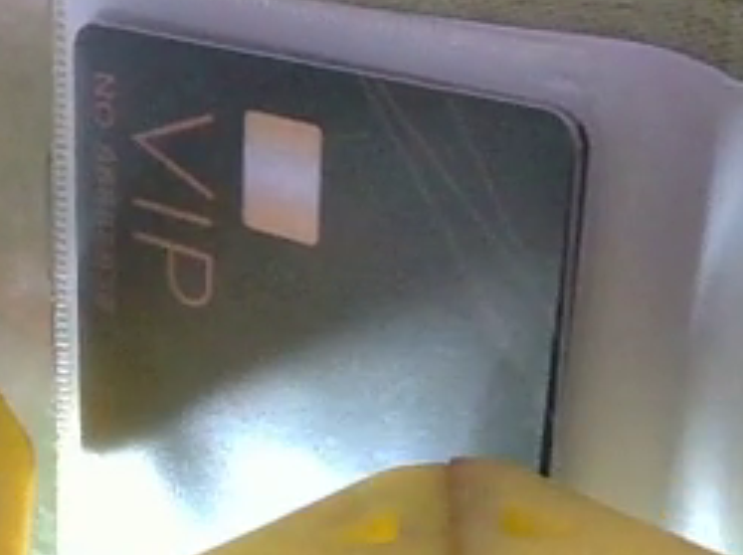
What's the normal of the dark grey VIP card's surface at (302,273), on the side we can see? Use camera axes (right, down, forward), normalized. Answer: [-0.59, 0.34, -0.73]
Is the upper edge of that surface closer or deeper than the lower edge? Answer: Closer
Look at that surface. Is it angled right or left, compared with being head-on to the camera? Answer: Left
